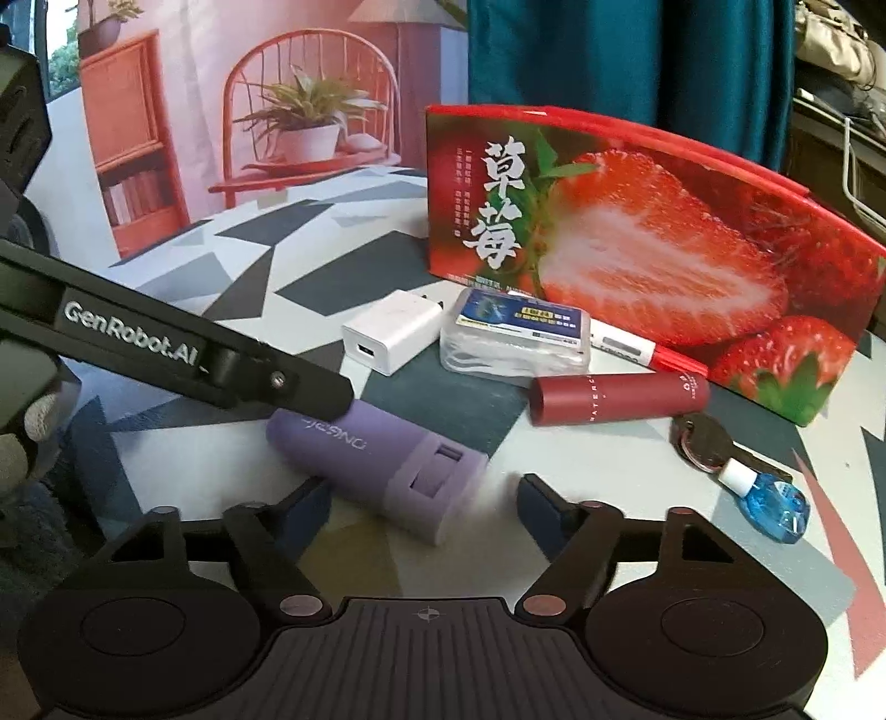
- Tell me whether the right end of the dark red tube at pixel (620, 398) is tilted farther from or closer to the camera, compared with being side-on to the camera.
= Farther.
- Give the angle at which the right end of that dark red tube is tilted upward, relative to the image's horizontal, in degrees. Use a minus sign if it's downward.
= 4
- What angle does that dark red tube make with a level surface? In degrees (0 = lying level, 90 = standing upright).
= 0 degrees.
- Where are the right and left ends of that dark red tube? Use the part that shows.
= (709, 391) and (529, 404)
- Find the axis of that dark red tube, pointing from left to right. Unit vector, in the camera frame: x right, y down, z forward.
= x=0.99, y=-0.04, z=0.09
